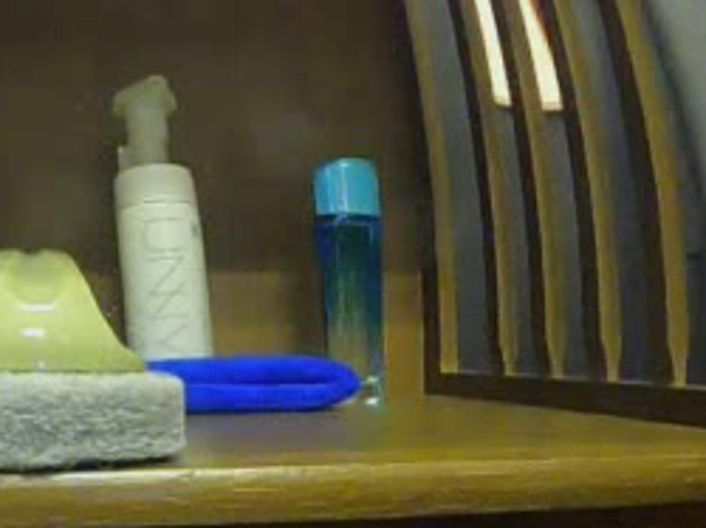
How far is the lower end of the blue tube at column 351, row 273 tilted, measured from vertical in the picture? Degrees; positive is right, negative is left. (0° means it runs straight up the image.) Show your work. Ends: lower column 354, row 388; upper column 342, row 159
Result: 3
